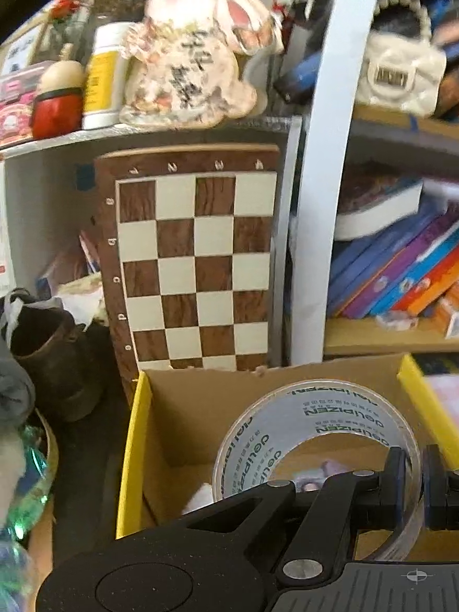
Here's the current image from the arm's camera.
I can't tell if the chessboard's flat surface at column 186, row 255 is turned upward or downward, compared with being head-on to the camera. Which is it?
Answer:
Down.
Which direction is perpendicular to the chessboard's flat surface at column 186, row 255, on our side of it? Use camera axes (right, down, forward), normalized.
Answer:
x=0.00, y=0.45, z=-0.89
